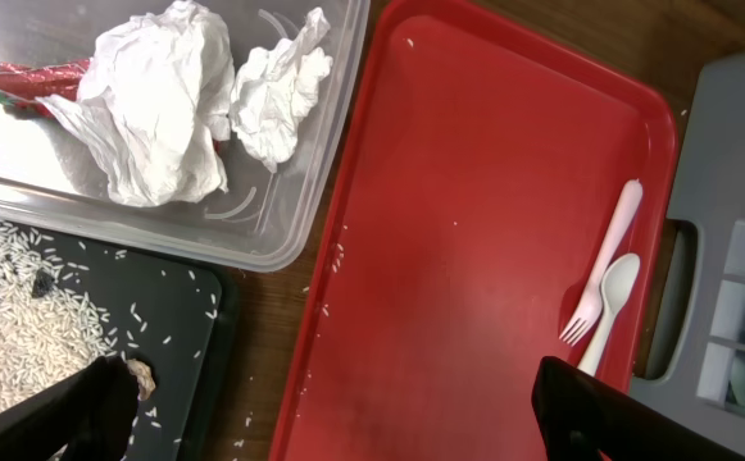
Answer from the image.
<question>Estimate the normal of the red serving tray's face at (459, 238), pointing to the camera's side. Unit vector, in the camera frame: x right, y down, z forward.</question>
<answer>[0.36, 0.01, -0.93]</answer>
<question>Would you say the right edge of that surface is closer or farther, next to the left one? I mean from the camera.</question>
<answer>farther</answer>
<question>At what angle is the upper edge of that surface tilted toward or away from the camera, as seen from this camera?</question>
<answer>toward the camera by 2 deg</answer>
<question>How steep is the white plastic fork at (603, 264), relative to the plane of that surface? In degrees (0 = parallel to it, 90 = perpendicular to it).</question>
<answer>1 deg</answer>
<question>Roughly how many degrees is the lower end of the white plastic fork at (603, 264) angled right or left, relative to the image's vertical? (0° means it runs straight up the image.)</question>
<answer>left by 21 deg</answer>
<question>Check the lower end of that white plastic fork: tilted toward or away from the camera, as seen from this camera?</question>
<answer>toward the camera</answer>
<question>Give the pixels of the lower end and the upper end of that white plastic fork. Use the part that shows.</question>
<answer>(572, 345) and (635, 180)</answer>
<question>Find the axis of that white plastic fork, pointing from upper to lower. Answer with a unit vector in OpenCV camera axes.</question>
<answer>[-0.42, 0.89, -0.17]</answer>
